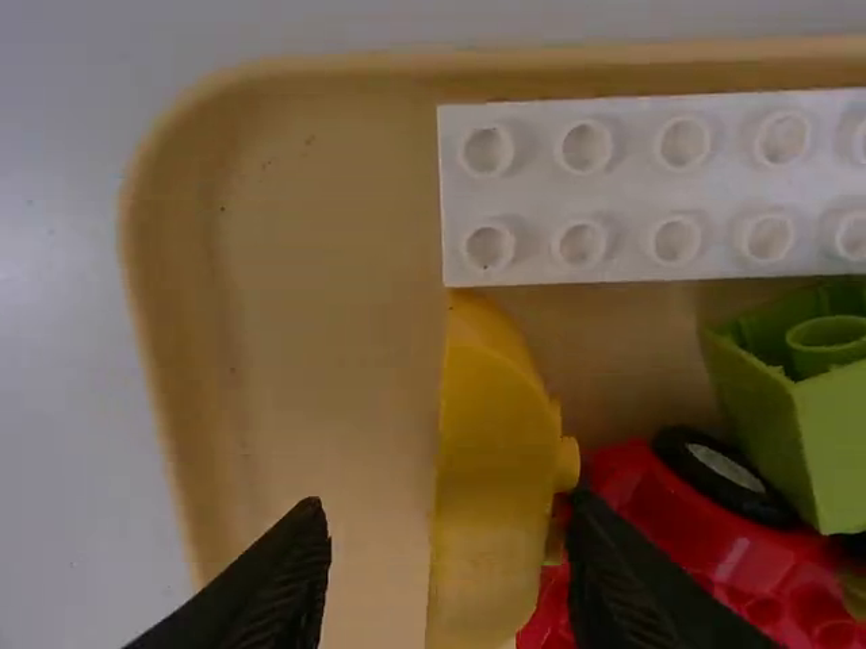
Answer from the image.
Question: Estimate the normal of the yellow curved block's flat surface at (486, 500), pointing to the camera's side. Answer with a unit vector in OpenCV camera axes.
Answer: (-0.04, 0.25, -0.97)

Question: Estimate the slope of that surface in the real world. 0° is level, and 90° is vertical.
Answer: 3°

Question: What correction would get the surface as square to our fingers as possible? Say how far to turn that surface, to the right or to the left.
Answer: turn it to the right by 1°

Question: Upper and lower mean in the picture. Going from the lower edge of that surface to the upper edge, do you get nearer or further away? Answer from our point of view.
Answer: nearer

